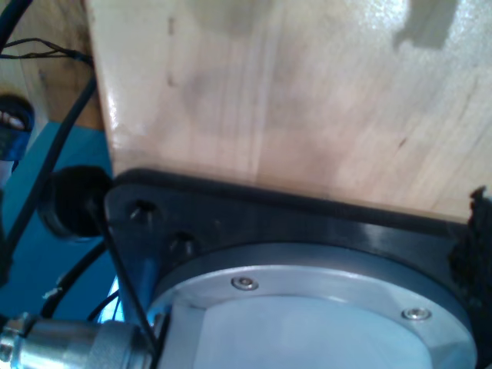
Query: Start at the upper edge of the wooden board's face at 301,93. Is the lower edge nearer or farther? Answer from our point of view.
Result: Farther
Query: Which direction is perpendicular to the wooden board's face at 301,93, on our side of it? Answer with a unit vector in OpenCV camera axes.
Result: (-0.12, 0.73, -0.68)
